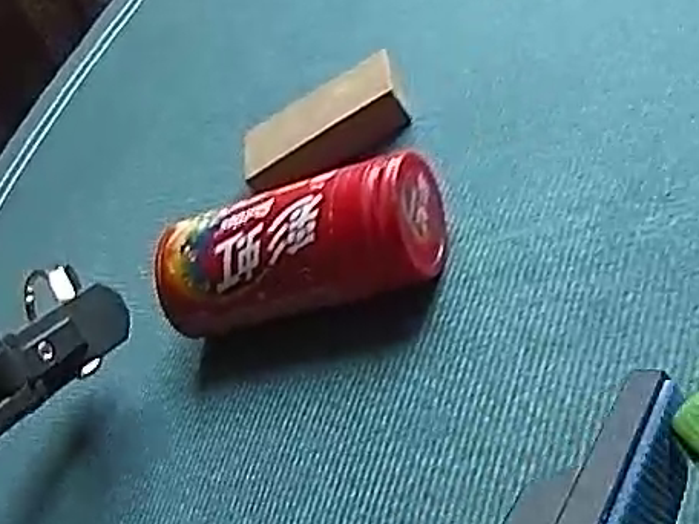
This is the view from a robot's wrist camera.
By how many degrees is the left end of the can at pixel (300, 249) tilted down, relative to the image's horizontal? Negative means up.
17
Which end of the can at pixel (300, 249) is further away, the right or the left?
left
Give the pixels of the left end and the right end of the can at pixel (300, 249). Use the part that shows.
(156, 293) and (446, 206)
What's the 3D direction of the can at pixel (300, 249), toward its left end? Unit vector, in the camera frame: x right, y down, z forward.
[-0.83, 0.23, 0.51]
